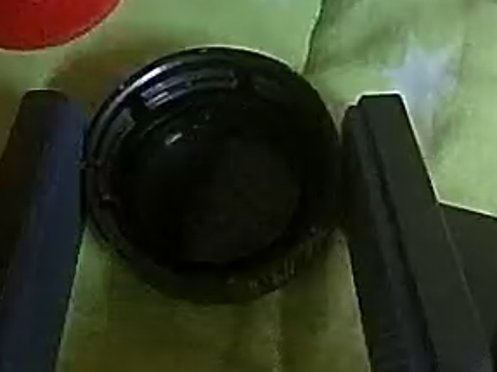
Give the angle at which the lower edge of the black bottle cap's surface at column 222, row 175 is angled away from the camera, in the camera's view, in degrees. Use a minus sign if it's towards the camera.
1
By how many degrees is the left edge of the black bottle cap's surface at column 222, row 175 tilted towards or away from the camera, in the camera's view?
5° away from the camera
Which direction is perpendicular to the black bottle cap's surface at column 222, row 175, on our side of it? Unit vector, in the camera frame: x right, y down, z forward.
(-0.06, 0.02, -1.00)
